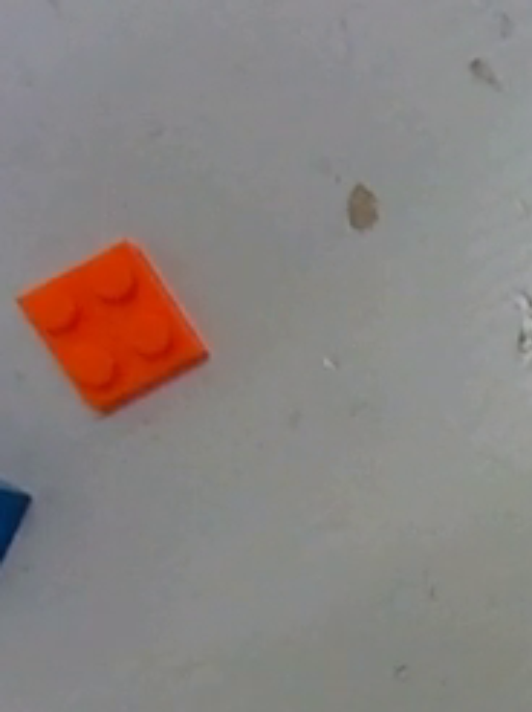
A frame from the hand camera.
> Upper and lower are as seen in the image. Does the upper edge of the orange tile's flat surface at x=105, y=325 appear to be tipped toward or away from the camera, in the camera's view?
away
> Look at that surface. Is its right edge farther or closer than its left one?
closer
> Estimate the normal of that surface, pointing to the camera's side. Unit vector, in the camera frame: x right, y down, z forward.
(-0.40, -0.19, -0.90)
